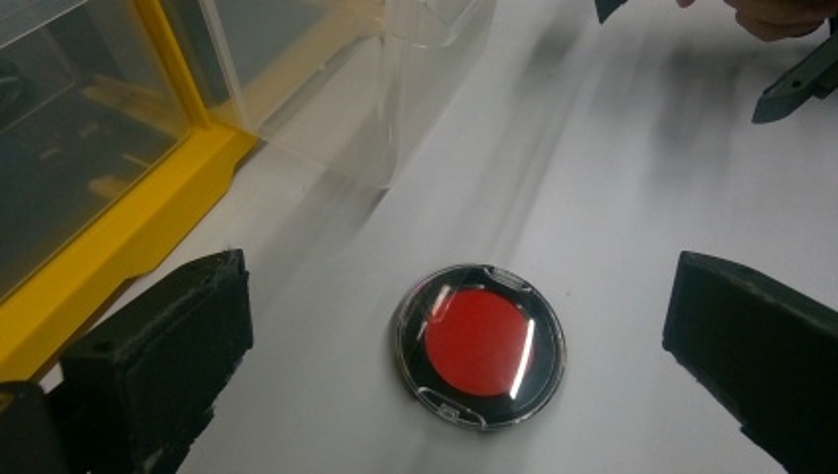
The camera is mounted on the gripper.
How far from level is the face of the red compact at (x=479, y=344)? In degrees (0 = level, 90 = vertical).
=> 2 deg.
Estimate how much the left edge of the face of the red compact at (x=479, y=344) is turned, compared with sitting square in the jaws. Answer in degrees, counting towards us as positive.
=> 4
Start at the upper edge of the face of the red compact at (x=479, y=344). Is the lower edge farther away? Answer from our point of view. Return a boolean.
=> False
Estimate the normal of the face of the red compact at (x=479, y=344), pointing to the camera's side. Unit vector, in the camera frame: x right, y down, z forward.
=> (0.07, -0.53, -0.84)
